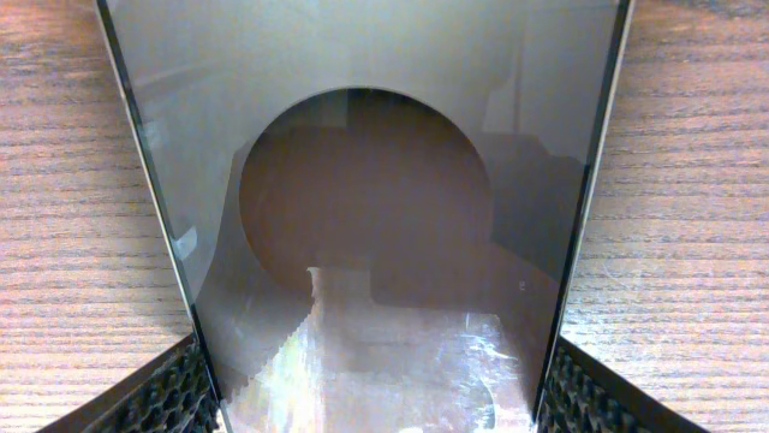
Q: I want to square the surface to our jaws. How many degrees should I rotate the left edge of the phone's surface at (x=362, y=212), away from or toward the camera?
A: 0°
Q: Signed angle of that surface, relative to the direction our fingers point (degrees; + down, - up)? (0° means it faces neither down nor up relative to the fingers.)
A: -4
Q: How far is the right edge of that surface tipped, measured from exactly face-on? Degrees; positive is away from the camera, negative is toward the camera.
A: -4
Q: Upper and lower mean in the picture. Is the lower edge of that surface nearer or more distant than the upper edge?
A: More distant
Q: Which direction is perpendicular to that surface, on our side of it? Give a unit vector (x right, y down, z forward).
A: (-0.02, 0.38, -0.93)
